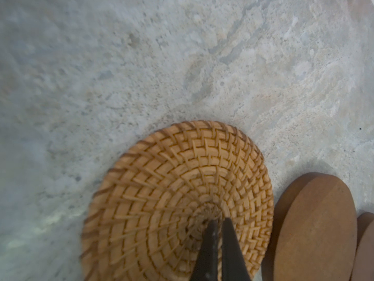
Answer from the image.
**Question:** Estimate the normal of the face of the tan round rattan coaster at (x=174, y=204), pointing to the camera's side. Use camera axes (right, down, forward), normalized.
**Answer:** [0.29, 0.07, -0.96]

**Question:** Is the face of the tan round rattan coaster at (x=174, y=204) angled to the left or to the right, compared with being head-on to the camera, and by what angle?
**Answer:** Right by 15°

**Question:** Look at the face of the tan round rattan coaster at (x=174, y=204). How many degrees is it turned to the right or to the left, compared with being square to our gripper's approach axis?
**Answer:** Right by 29°

